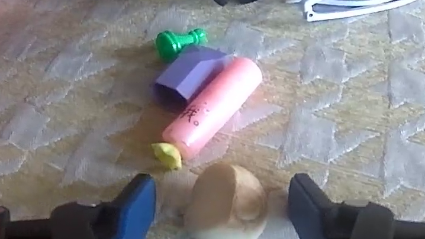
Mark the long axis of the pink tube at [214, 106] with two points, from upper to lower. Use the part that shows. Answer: [253, 61] and [175, 151]
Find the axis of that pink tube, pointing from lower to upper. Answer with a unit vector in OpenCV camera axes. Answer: x=0.57, y=-0.68, z=0.46
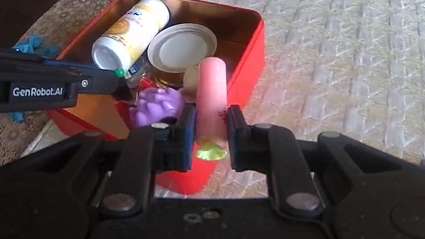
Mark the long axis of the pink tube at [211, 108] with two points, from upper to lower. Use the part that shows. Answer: [211, 57] and [211, 160]
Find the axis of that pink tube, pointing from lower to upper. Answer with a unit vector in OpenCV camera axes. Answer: x=0.00, y=-0.79, z=0.61
